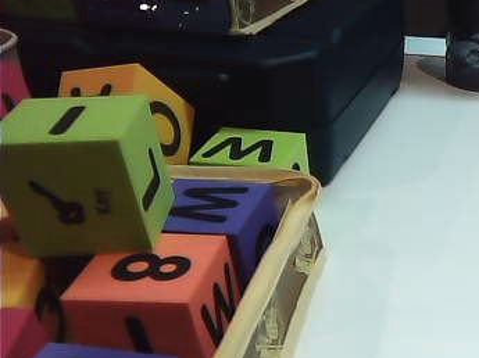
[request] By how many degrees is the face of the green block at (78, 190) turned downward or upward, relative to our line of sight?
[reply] downward by 30°
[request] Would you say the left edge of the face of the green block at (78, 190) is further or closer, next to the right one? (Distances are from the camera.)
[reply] further
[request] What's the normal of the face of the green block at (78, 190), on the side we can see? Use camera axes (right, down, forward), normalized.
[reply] (-0.14, 0.44, -0.89)
